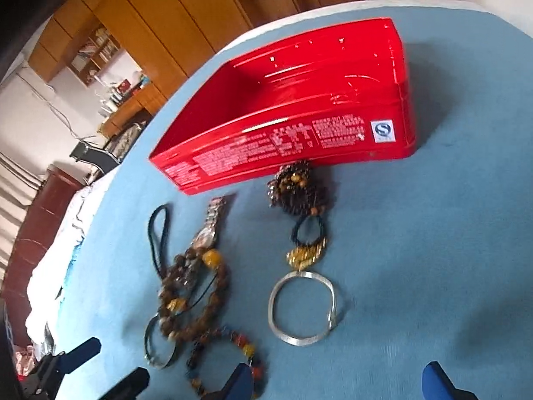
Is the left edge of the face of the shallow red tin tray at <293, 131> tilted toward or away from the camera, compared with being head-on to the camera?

away from the camera

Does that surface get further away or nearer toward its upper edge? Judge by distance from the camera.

nearer

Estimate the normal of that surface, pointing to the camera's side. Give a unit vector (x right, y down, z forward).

(-0.22, 0.79, -0.57)

